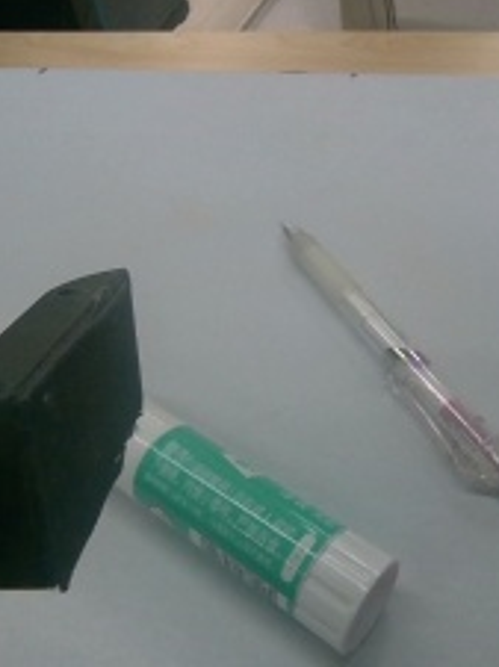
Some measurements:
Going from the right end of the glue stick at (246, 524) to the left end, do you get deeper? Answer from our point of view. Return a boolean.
True

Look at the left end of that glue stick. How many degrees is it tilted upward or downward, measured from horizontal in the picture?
34 deg up.

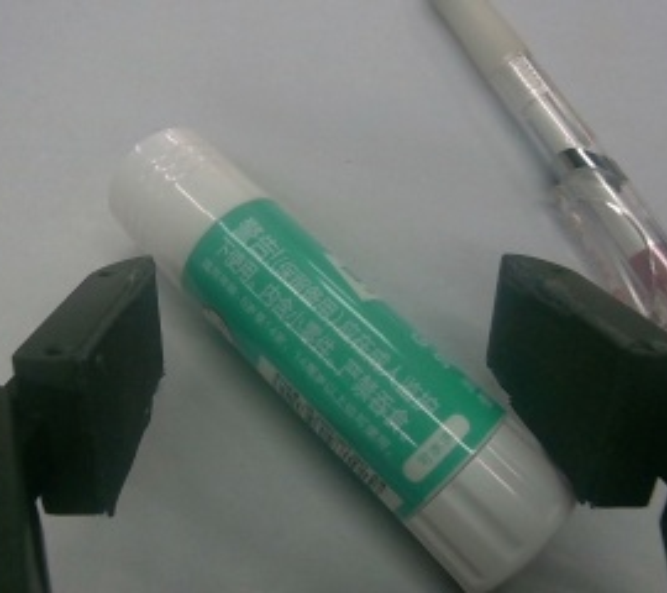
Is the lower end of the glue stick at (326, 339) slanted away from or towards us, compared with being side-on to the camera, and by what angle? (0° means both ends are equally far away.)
18 deg towards.

